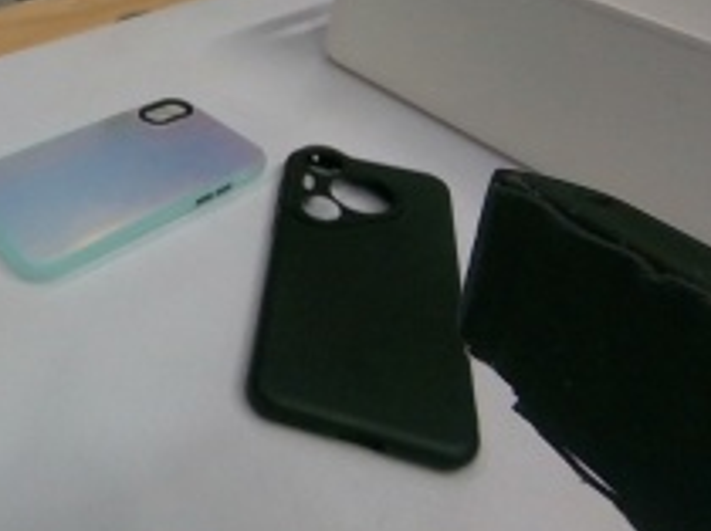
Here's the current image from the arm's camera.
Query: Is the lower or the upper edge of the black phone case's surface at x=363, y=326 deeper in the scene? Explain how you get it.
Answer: Normal (right, down, forward): [0.28, -0.70, -0.66]
Result: the upper edge
